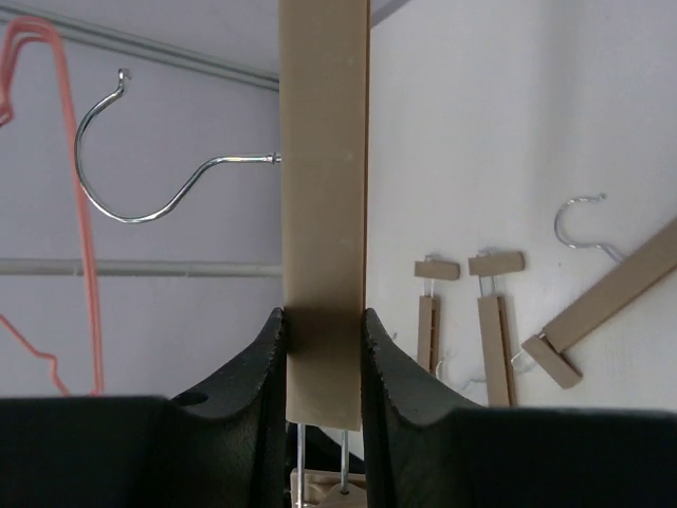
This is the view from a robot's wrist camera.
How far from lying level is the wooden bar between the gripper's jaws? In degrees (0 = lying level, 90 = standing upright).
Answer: 9 degrees.
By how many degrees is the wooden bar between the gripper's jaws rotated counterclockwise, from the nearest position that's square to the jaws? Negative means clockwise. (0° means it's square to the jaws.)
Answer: 1
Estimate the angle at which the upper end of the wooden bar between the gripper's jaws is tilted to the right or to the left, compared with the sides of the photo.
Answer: 1 degree left.
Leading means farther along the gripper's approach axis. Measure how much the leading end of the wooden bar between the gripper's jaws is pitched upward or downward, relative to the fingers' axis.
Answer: 54 degrees up.
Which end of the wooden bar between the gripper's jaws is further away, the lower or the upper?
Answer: Lower.
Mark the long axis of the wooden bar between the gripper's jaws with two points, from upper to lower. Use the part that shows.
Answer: 321,0 and 329,429
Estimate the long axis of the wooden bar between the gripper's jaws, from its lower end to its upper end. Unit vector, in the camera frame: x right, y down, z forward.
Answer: x=-0.01, y=-0.97, z=-0.23
